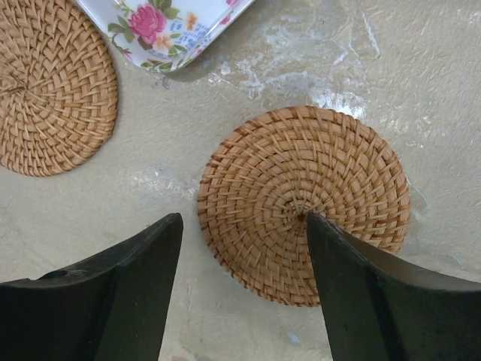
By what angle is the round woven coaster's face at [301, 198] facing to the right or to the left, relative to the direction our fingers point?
To the left by 12 deg

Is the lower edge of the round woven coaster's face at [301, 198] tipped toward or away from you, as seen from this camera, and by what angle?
Away from me by 15 deg

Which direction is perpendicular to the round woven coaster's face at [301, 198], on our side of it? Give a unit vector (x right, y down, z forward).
x=-0.18, y=0.20, z=-0.96

